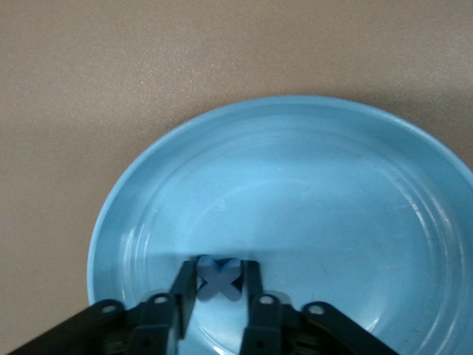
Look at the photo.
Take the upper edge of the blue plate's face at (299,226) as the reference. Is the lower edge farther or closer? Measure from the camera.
Farther.

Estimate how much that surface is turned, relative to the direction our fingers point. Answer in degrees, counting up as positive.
-9

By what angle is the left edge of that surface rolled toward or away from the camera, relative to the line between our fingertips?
Away by 5°.

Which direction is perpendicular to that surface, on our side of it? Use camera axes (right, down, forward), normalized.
(-0.09, 0.23, -0.97)

